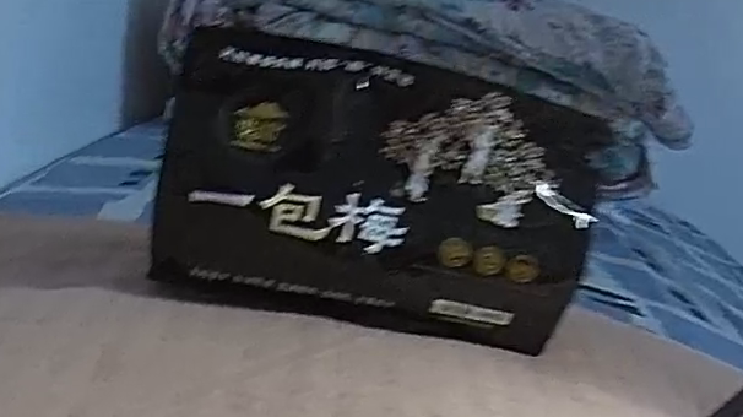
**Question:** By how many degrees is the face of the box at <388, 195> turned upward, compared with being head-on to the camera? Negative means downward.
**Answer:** 2

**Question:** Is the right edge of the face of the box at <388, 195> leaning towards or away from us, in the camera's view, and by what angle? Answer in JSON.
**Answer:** {"direction": "away", "degrees": 13}

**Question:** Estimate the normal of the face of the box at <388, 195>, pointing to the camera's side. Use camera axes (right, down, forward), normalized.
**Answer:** (0.20, -0.01, -0.98)

